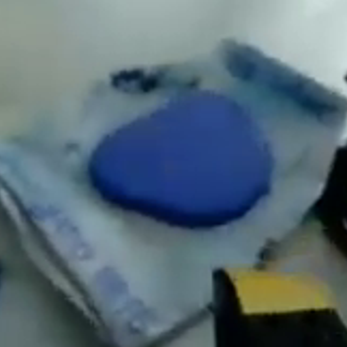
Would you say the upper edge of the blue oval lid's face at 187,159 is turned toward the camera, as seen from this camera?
No

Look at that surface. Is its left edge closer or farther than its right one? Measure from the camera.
Closer

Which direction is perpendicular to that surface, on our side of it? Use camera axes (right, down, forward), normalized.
[0.33, -0.67, -0.67]

